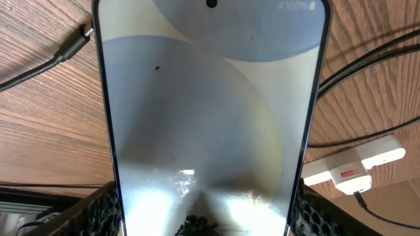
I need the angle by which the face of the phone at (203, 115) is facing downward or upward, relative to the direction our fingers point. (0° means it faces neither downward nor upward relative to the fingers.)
6 degrees upward

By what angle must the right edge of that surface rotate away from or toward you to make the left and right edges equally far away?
Turn it 2 degrees away from me

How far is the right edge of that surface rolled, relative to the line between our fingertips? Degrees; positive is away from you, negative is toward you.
0

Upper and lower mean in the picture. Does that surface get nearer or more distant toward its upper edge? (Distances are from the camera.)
Nearer

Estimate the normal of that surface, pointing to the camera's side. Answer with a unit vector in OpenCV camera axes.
(-0.01, 0.34, -0.94)

